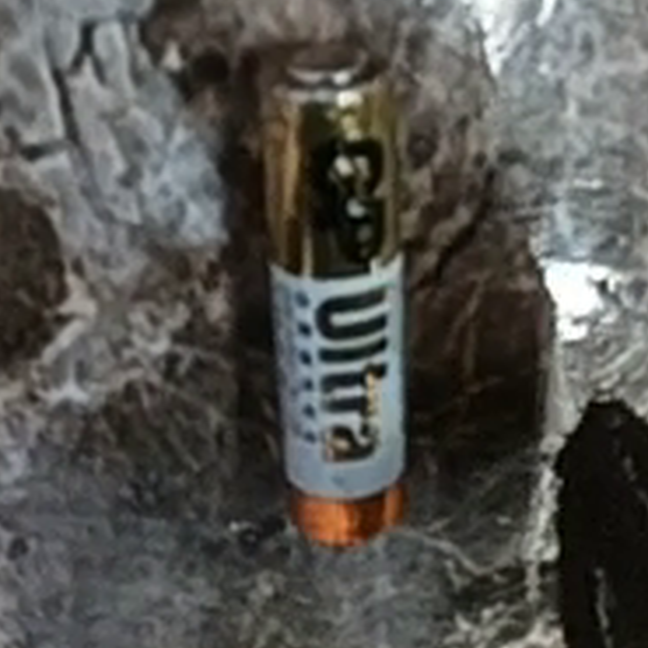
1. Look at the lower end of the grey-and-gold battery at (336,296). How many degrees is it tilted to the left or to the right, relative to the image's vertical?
3 deg to the right
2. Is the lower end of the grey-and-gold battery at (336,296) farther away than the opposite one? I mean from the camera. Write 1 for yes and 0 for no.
1
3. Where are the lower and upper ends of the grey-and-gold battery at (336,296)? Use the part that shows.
(348,545) and (322,48)
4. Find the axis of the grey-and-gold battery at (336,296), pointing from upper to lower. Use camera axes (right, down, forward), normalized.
(0.05, 0.84, 0.53)
